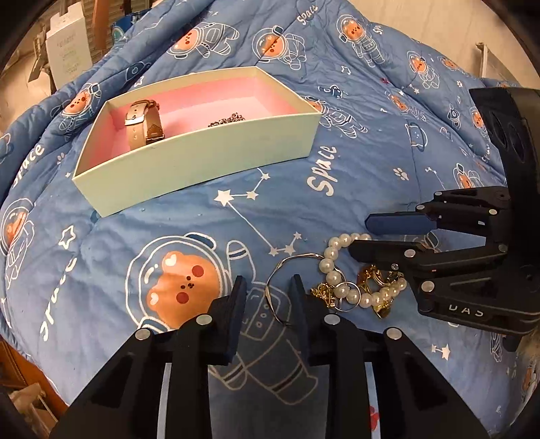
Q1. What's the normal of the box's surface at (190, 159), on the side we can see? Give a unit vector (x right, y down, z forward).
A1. [0.42, 0.76, -0.49]

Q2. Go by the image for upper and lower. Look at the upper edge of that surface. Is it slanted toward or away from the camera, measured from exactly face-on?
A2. toward

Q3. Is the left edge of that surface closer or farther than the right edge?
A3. closer

